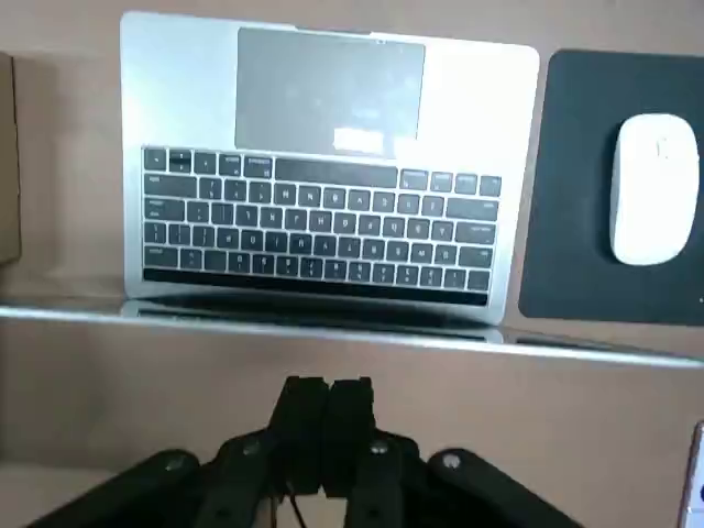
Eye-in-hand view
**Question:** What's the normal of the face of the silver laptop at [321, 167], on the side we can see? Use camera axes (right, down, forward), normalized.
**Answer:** [0.00, 0.17, -0.99]

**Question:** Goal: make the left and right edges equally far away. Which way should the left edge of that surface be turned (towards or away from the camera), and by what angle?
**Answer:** turn it 4 degrees towards the camera

